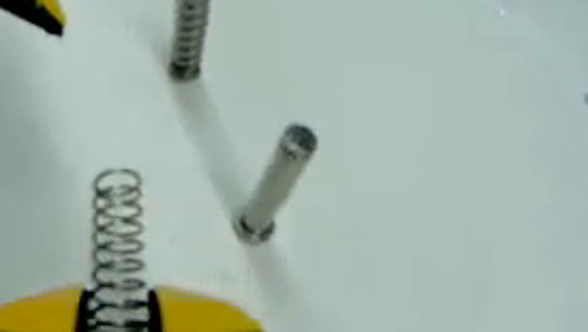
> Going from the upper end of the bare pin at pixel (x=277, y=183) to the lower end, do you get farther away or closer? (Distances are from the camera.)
Farther away.
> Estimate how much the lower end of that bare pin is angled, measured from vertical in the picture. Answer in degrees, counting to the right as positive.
-28
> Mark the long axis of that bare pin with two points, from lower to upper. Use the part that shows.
(x=245, y=239) and (x=306, y=126)
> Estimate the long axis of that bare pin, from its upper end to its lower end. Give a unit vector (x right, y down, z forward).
x=-0.31, y=0.57, z=0.76
